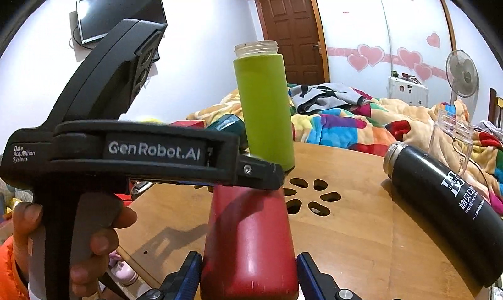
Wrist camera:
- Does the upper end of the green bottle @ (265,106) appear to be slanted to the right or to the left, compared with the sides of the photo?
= To the left
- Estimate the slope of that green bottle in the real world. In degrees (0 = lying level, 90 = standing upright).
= 89 degrees
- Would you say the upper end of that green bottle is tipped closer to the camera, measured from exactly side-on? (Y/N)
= Y
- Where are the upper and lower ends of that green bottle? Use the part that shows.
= (253,42) and (275,173)
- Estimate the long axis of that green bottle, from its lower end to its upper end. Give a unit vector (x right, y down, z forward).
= [-0.17, -0.91, -0.38]
